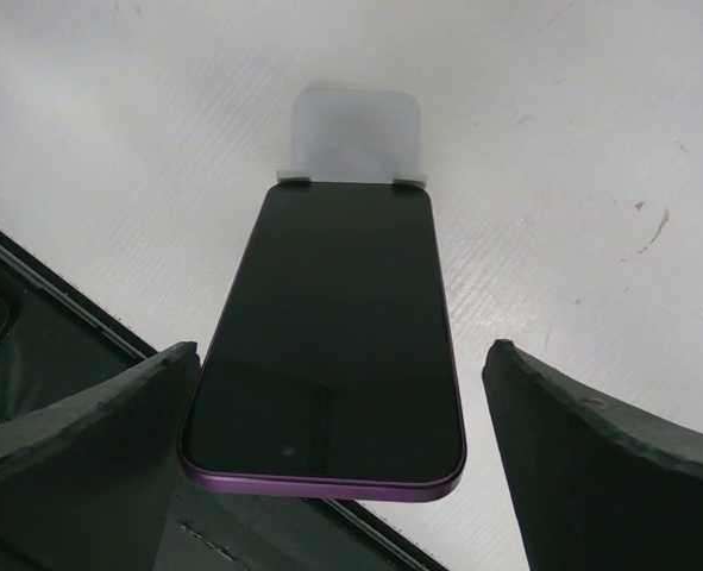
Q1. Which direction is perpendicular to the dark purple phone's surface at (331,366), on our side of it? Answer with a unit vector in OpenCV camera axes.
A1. [0.02, -0.79, -0.61]

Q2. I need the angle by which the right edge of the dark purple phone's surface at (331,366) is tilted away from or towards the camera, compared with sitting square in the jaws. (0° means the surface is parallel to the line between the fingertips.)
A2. 1 degree away from the camera

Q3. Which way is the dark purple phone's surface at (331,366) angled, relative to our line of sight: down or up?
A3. Up

